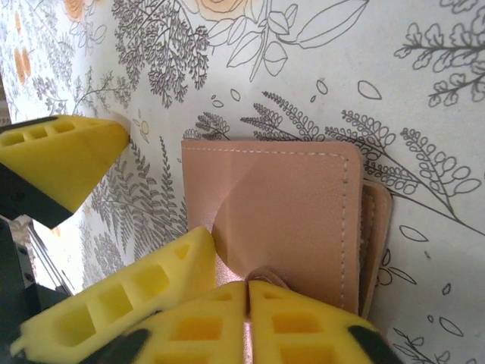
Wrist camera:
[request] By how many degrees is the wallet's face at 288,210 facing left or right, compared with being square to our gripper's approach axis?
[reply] 45 degrees left
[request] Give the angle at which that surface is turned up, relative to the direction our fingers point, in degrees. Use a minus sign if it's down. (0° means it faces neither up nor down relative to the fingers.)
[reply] 12
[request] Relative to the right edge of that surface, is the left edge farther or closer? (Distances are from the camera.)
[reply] farther
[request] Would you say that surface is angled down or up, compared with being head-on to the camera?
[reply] down
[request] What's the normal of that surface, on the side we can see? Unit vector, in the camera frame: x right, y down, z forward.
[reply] (-0.70, 0.17, -0.69)
